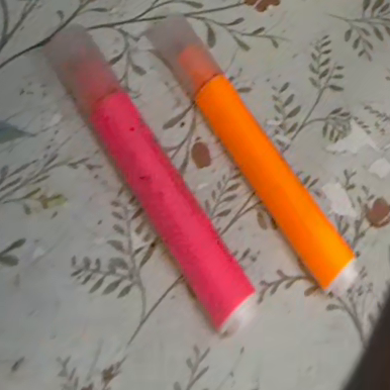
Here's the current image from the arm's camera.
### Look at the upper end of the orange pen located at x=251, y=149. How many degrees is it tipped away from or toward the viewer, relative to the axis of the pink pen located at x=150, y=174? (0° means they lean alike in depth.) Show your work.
Ends: upper x=160, y=19; lower x=347, y=287
Axis, lower to upper (right, down, forward): x=-0.59, y=-0.77, z=0.25
Other ends: upper x=59, y=31; lower x=244, y=323
Other axis, lower to upper: x=-0.59, y=-0.77, z=0.26
Result: 0°

